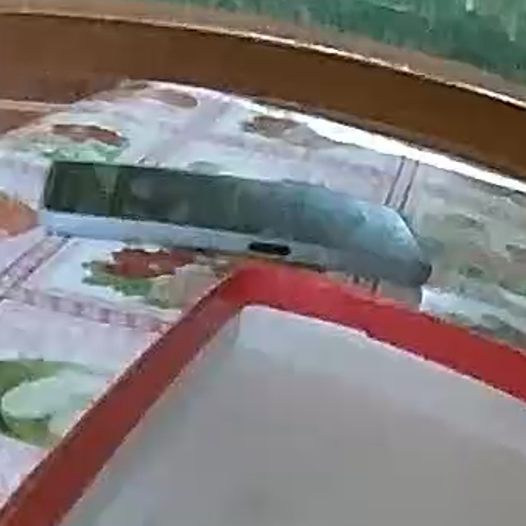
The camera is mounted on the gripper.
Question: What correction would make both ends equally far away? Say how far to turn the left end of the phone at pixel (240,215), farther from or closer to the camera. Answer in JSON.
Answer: {"turn": "farther", "degrees": 9}

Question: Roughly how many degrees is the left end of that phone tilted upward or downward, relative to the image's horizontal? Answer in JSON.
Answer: {"direction": "up", "degrees": 9}

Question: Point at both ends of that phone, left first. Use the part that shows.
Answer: (41,191) and (435,256)

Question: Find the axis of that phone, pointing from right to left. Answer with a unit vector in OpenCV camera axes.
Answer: x=-0.97, y=-0.17, z=-0.18

